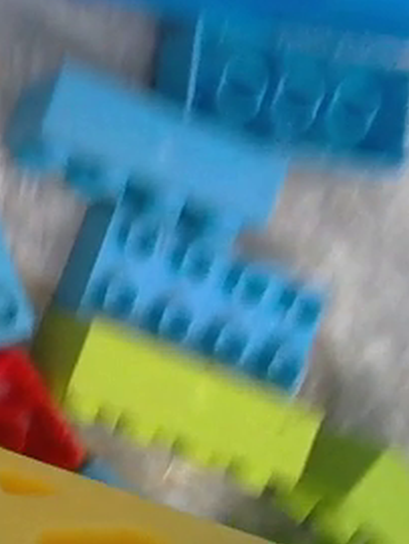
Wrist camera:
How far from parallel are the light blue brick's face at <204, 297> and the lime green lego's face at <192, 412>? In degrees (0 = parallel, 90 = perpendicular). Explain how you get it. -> Normal (right, down, forward): x=0.50, y=0.04, z=-0.86
Other normal: x=0.51, y=0.02, z=-0.86
Result: 1°.
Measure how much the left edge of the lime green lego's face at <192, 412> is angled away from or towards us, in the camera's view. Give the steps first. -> Normal (right, down, forward): x=0.51, y=0.02, z=-0.86
Result: 30° towards us.
